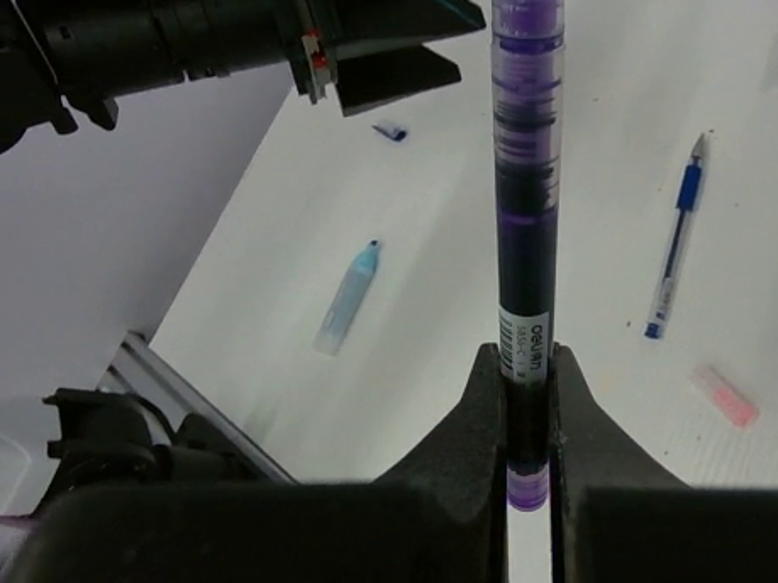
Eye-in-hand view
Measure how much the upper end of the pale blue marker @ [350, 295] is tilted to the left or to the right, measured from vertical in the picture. 26° to the right
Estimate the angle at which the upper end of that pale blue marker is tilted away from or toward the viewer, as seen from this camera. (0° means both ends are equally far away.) 0°
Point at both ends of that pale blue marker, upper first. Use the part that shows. [377, 240] and [322, 351]
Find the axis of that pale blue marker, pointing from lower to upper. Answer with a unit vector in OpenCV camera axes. [0.43, -0.90, 0.03]
